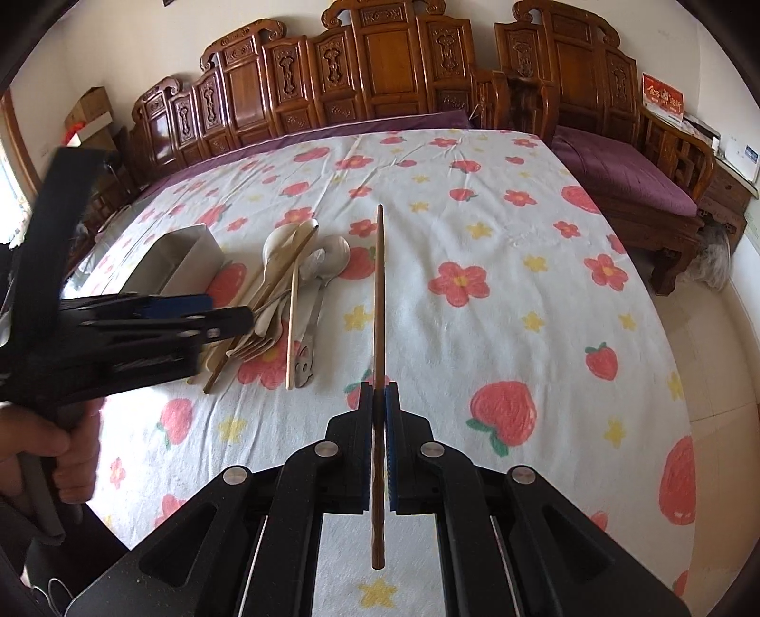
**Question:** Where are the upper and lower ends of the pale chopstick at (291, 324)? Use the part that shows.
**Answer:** (297, 258) and (289, 389)

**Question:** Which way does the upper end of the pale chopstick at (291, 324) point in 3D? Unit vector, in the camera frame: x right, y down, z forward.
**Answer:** (-0.12, -0.79, 0.60)

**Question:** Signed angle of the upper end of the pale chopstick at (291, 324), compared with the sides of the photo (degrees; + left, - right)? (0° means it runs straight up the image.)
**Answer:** -4

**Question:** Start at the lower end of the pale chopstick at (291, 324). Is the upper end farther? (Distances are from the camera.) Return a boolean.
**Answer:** true

